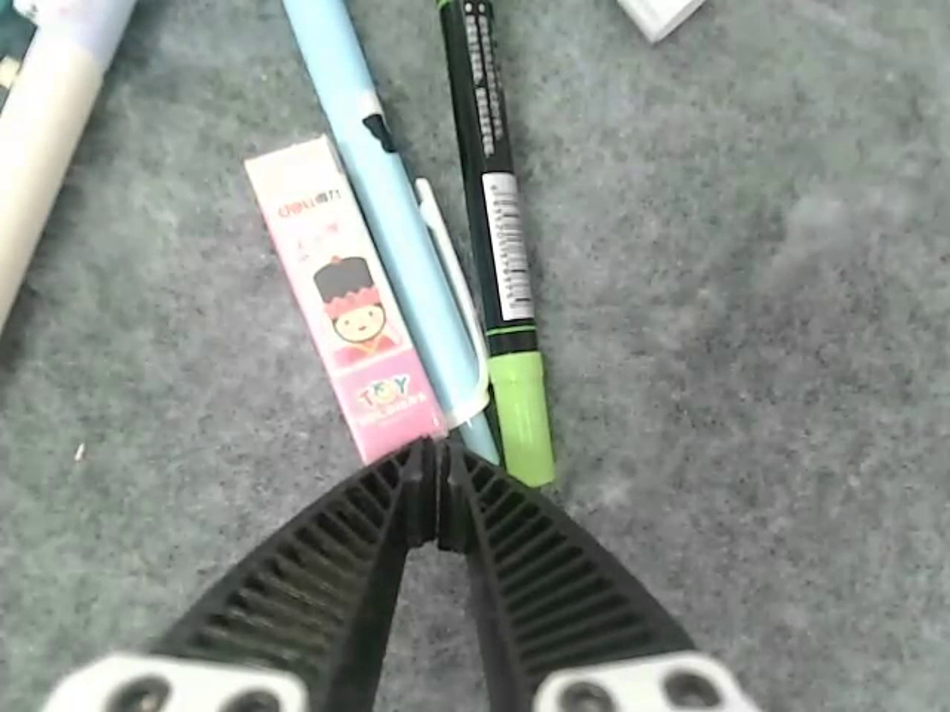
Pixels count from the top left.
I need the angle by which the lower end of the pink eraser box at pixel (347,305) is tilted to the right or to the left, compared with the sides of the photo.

22 degrees right.

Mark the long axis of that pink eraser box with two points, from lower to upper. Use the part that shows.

(406,450) and (283,148)

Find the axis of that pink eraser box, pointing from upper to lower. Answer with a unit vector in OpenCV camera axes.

[0.38, 0.93, -0.02]

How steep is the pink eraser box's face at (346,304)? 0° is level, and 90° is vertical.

1 degree.

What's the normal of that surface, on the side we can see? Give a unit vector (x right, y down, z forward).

[0.11, -0.06, -0.99]

